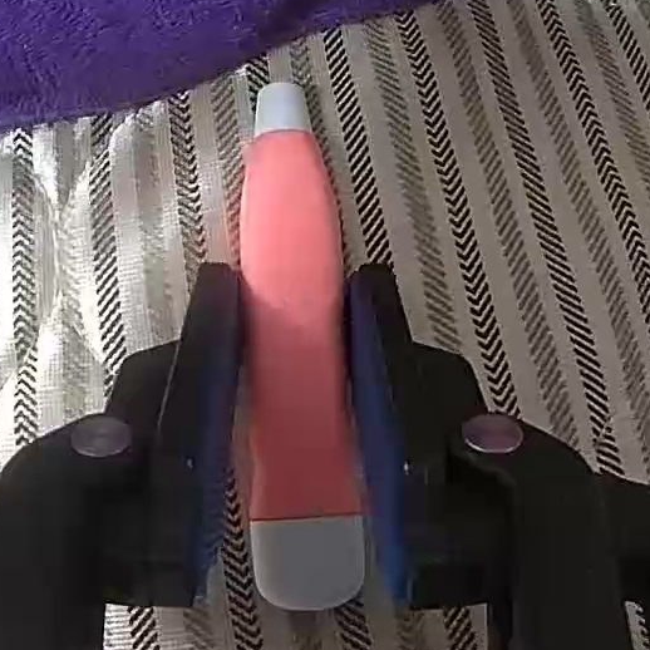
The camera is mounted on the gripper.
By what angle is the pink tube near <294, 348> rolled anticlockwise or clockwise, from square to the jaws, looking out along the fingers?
4 deg anticlockwise

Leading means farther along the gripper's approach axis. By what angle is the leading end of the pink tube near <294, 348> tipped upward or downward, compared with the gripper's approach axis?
48 deg upward

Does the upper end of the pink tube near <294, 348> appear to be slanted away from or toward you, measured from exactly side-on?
away from me

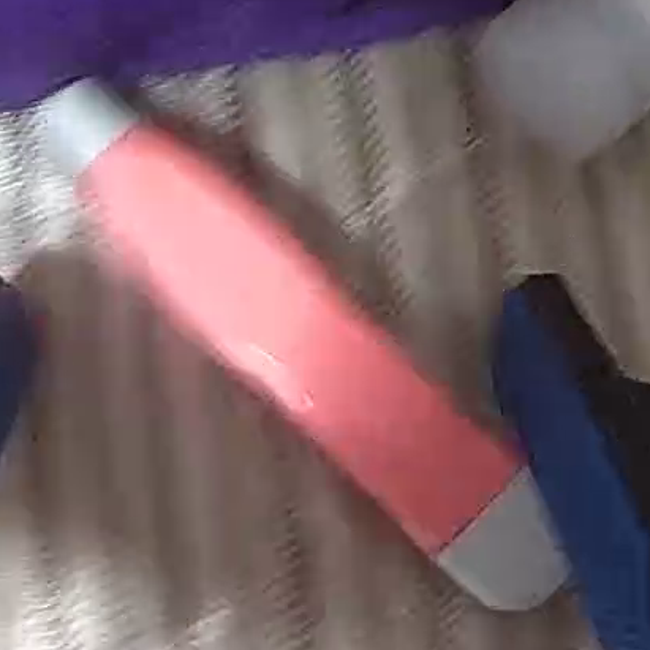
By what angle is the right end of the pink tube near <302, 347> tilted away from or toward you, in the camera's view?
3 deg toward me

